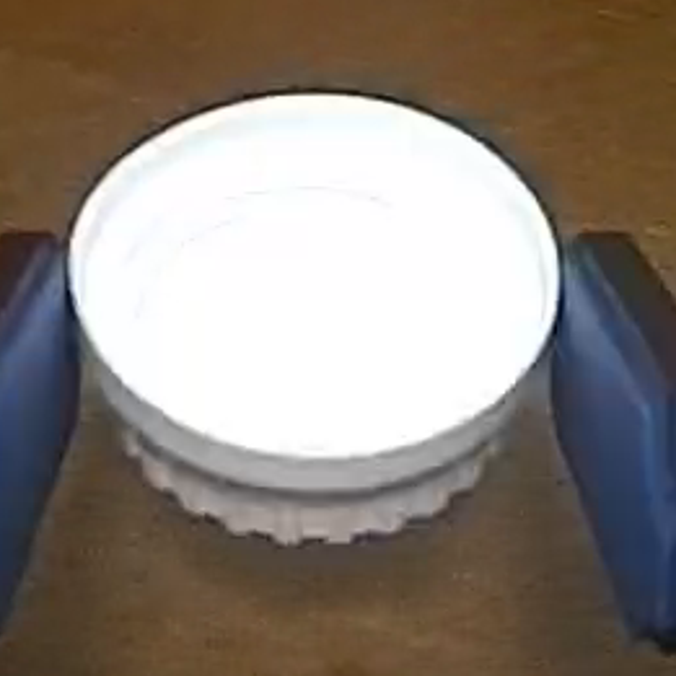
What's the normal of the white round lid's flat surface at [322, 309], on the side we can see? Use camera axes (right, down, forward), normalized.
[0.00, -0.63, -0.78]
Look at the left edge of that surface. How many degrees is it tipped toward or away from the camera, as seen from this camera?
away by 1 degree
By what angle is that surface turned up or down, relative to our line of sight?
up by 40 degrees
